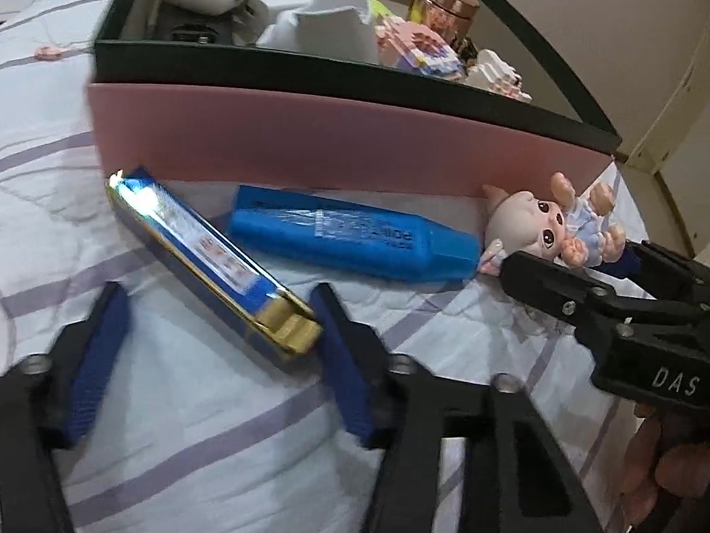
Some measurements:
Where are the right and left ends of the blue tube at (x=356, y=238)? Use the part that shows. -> (x=478, y=263) and (x=232, y=211)
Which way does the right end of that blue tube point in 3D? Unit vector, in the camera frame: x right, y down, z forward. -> [0.93, 0.19, 0.33]
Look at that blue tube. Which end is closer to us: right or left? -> Left.
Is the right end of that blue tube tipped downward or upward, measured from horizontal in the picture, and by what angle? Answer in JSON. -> {"direction": "down", "degrees": 12}
